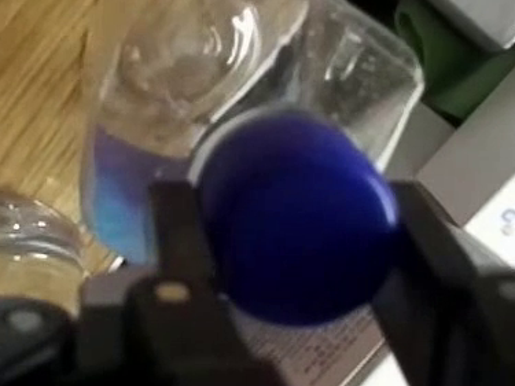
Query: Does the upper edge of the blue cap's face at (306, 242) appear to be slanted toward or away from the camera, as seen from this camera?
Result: Toward the camera.
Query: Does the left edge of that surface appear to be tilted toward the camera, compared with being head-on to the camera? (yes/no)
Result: Yes.
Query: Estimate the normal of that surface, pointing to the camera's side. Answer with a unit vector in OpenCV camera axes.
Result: (0.17, 0.22, -0.96)
